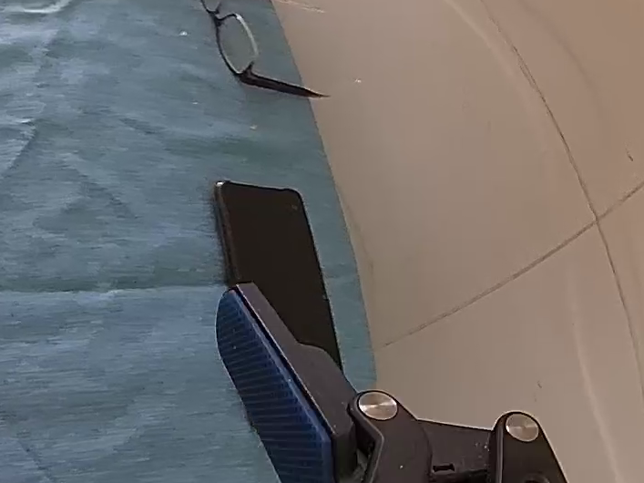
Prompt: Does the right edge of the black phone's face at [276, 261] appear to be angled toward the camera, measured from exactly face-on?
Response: no

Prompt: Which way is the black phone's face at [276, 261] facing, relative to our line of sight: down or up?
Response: up

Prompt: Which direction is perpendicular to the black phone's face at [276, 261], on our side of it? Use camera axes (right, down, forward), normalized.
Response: (0.62, -0.44, -0.65)

